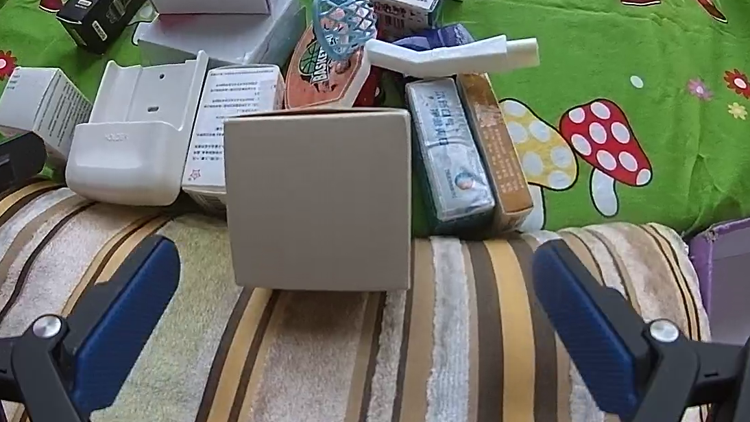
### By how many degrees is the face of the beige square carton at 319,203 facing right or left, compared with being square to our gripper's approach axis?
2° left.

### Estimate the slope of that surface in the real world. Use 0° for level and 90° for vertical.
31°.

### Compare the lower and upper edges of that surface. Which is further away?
Lower.

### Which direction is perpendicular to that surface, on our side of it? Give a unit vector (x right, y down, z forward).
(0.02, 0.20, -0.98)

